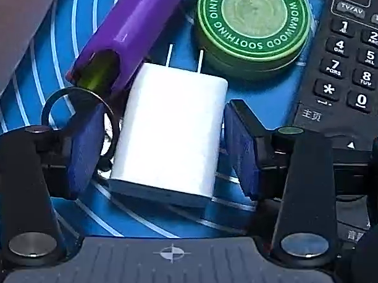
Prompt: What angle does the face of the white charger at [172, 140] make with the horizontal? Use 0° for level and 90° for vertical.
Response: 4°.

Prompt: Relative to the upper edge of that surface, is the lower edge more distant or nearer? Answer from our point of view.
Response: Nearer.

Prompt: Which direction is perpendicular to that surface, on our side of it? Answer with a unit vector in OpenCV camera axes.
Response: [0.06, -0.26, -0.96]

